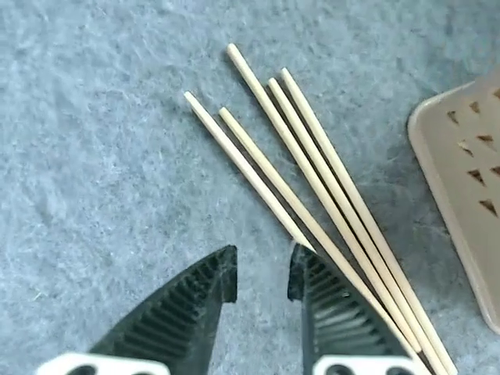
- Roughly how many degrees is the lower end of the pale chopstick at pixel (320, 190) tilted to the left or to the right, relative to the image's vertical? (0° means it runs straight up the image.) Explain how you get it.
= Ends: lower (419, 351); upper (230, 44)
Result: To the right by 32 deg
